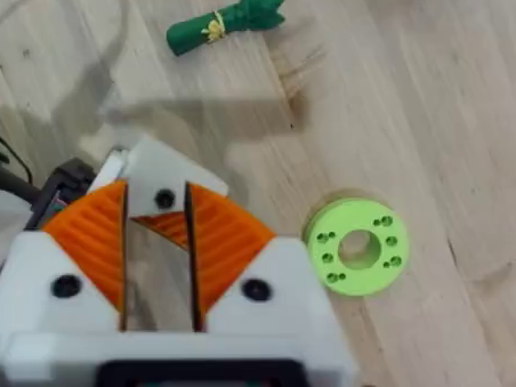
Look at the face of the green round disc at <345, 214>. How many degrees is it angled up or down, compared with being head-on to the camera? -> 13 deg down
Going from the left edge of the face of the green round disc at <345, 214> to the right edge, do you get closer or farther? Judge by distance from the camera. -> Farther
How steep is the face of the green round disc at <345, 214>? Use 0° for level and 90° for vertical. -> 0 deg
